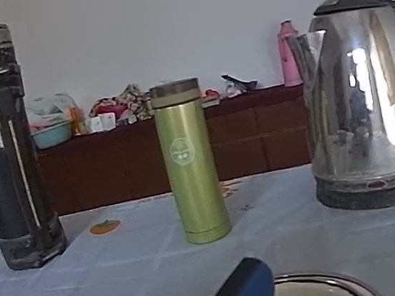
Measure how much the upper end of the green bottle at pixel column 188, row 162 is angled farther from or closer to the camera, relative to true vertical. 1 deg farther from the camera
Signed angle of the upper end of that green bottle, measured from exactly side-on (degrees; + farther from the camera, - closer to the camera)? -11
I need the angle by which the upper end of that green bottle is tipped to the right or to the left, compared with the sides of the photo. 14 deg to the left
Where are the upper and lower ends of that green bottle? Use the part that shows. column 171, row 81 and column 211, row 241
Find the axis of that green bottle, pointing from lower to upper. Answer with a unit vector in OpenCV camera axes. (-0.24, -0.96, -0.16)
